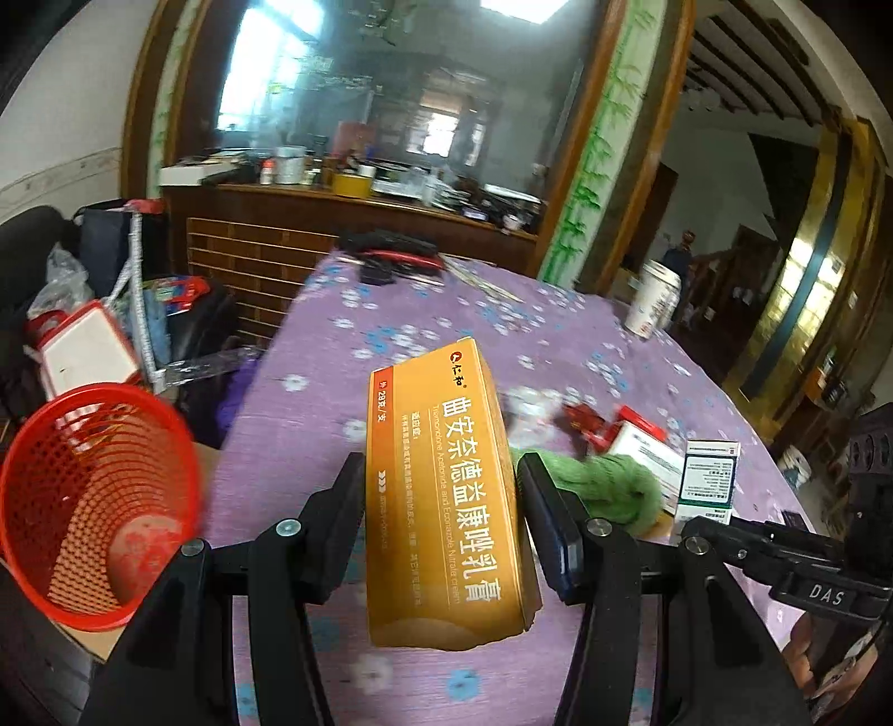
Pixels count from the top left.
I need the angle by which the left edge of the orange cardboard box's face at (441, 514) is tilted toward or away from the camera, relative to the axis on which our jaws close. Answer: Away by 19°
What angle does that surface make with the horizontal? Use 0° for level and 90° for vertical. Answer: 36°
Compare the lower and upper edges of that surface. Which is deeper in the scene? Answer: Upper
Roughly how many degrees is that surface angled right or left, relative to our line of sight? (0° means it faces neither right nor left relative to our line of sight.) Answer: Left by 19°
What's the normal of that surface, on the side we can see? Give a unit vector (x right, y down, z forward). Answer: (-0.30, -0.60, -0.74)
